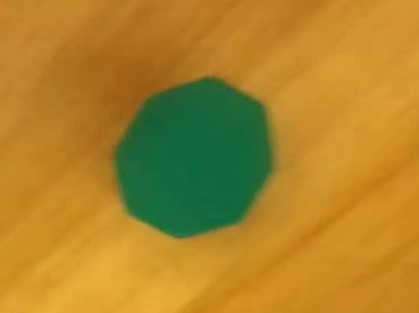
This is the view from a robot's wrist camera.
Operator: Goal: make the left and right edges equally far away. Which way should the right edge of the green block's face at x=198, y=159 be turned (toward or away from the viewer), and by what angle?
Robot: turn it 5 degrees toward the viewer
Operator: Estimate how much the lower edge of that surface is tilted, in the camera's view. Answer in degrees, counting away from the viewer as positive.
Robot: 2
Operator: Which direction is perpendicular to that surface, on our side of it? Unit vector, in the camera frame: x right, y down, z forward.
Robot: (0.10, 0.04, -0.99)
